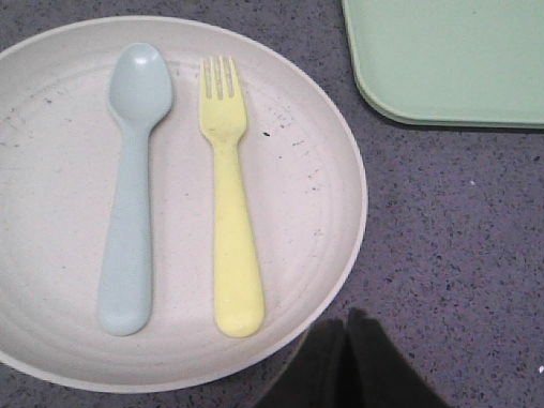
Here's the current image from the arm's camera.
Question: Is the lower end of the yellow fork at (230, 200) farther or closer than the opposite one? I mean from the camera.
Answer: Closer

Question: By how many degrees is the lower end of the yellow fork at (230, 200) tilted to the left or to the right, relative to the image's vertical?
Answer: Right by 5°

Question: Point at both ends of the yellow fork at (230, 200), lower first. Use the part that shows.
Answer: (242, 337) and (217, 57)

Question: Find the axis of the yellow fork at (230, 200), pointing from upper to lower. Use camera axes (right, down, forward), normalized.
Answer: (0.10, 0.85, -0.52)

